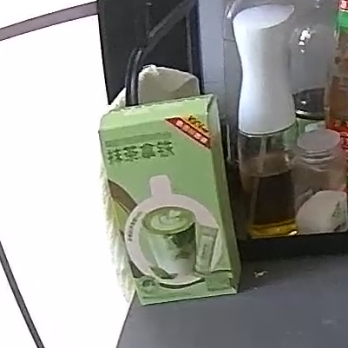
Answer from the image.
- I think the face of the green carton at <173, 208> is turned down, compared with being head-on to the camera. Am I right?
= yes
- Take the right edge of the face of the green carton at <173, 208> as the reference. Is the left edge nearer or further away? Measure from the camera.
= further away
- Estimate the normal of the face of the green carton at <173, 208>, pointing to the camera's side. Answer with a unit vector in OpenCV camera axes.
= x=-0.22, y=0.46, z=-0.86
